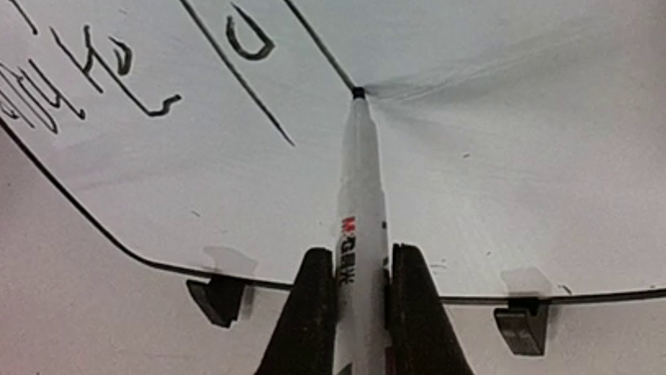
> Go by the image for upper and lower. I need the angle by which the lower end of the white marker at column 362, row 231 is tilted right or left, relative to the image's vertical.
right by 1°
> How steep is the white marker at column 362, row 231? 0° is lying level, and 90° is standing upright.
33°
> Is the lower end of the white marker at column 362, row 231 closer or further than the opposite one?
closer
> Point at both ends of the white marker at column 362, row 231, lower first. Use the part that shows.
column 364, row 374 and column 360, row 89
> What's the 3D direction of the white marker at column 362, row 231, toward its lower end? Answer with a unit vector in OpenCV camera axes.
x=-0.04, y=0.60, z=-0.80
